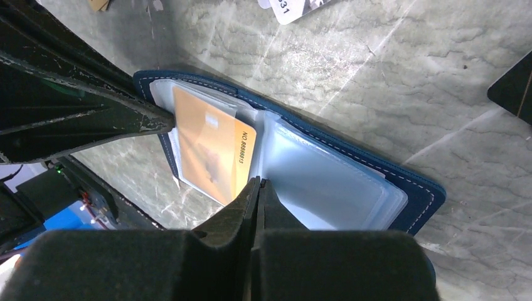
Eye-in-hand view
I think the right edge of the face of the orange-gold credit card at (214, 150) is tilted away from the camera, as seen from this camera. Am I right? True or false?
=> false
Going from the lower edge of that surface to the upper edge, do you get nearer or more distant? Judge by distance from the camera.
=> nearer
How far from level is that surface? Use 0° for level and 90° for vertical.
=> 1 degree
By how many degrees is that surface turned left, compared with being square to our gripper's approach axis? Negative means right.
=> 33
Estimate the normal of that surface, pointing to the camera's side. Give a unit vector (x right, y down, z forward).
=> (-0.55, 0.51, -0.66)
